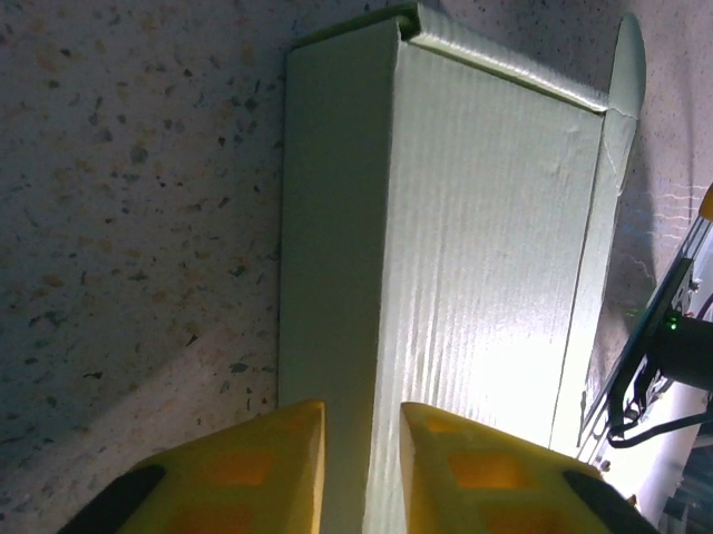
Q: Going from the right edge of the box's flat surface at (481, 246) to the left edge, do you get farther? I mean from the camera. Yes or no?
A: No.
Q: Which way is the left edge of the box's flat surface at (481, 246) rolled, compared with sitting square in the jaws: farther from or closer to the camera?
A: Closer.
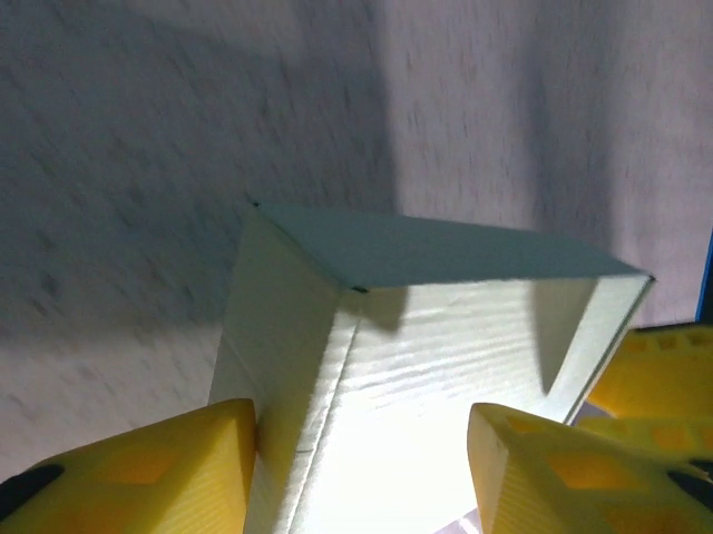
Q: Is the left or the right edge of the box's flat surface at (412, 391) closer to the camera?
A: Left.
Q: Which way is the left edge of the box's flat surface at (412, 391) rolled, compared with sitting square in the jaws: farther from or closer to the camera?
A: Closer.
